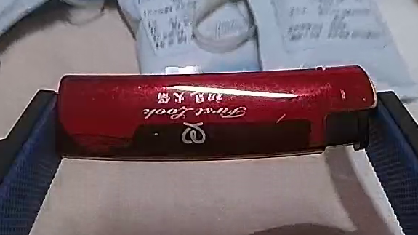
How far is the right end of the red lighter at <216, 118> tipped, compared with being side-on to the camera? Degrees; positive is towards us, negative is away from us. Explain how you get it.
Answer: Ends: right <378, 108>; left <55, 115>
Axis, left to right (right, down, forward): [1.00, -0.02, -0.02]
Result: 0
